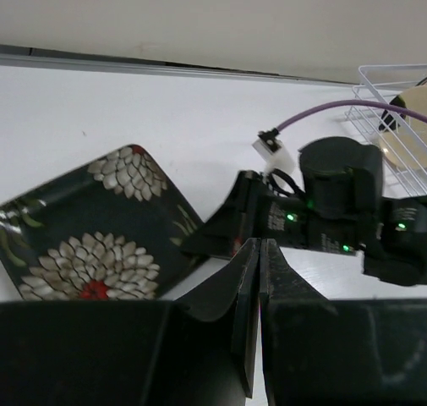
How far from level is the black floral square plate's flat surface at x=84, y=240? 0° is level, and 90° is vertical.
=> 8°
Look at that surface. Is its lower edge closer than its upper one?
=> Yes
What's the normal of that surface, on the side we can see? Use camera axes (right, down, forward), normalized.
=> x=0.18, y=-0.46, z=-0.87
